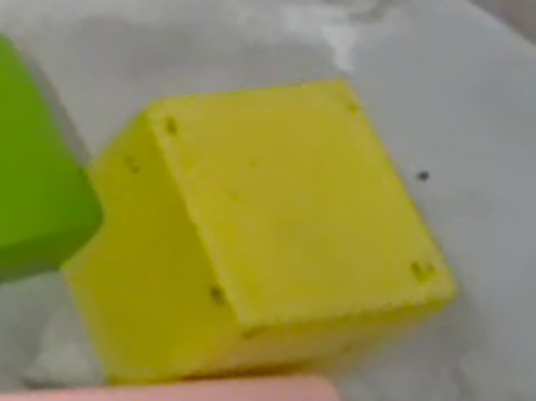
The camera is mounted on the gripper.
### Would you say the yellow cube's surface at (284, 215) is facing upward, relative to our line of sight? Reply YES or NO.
YES

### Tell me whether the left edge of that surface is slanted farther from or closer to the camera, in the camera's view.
closer

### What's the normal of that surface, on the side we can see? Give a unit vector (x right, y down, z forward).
[0.48, -0.44, -0.76]

